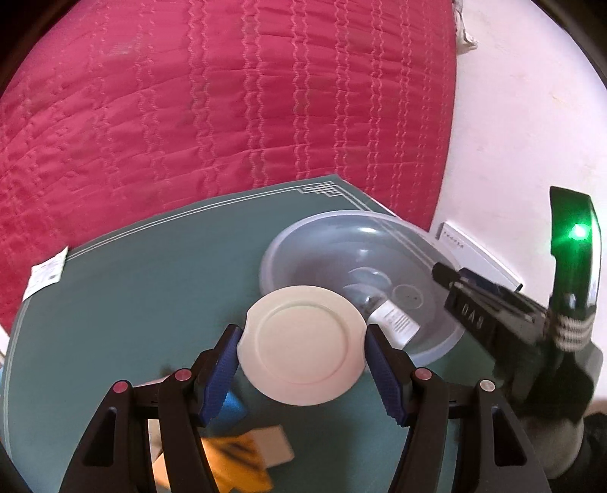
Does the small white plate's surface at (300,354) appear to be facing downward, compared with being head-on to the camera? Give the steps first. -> Normal (right, down, forward): (0.03, -0.69, -0.72)
Result: no
